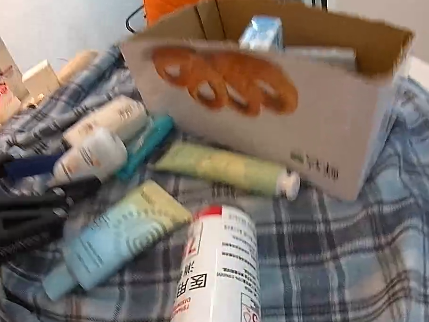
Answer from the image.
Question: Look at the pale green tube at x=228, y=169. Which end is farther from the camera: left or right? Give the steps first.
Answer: Ends: left x=156, y=152; right x=299, y=189
Axis, right to left (right, down, forward): x=-0.82, y=-0.20, z=0.54
Result: left

